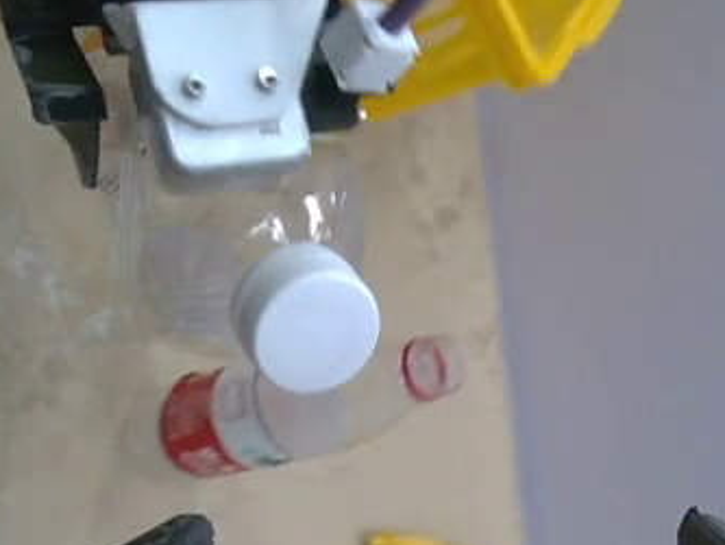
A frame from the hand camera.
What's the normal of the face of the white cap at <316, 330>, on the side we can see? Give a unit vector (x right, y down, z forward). (0.32, 0.38, -0.87)
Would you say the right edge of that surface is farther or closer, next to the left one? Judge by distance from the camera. farther
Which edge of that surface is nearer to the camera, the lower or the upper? the upper edge
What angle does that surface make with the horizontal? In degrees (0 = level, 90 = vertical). 48°
